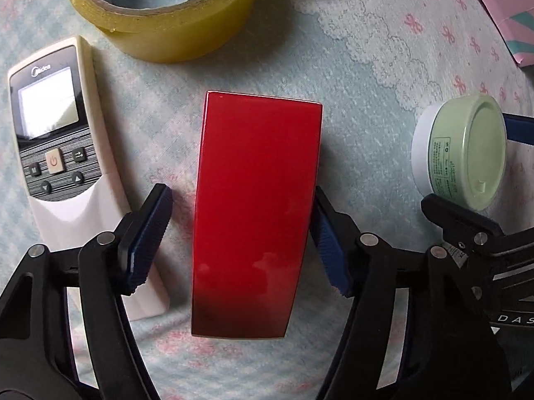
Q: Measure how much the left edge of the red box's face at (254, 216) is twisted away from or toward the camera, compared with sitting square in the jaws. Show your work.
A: Normal (right, down, forward): [0.16, 0.23, -0.96]
Line between the fingertips: [0.99, -0.01, 0.12]
Result: 2° toward the camera
